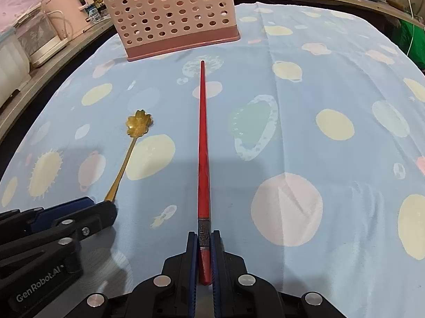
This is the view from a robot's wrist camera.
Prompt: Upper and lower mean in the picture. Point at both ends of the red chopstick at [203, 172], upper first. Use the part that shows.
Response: [202, 60] and [204, 284]

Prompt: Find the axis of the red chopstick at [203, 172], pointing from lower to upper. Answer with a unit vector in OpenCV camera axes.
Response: x=-0.03, y=-0.78, z=0.63

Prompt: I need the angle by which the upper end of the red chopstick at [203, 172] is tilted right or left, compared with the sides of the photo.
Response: 1° left.

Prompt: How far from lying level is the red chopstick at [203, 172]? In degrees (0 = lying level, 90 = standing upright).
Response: 1°.

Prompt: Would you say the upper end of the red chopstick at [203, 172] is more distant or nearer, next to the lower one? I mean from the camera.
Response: More distant.

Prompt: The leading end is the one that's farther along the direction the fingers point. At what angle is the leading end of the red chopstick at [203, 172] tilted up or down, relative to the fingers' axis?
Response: 43° up.

